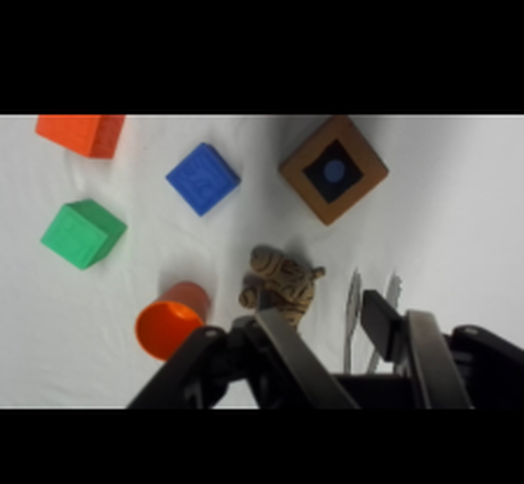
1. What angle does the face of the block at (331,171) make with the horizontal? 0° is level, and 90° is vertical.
2 degrees.
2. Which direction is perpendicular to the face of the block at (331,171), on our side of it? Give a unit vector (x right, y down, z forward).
(0.01, 0.25, -0.97)
